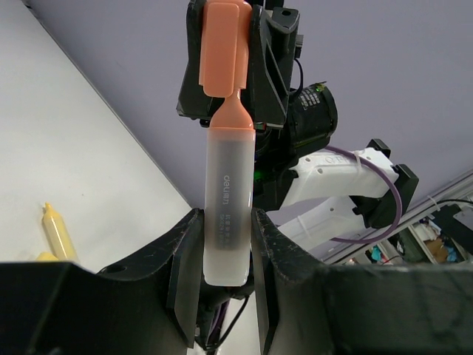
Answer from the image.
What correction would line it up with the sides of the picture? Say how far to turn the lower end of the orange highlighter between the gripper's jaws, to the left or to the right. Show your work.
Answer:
Ends: lower column 230, row 286; upper column 224, row 0
Result: Turn it to the left by 1°
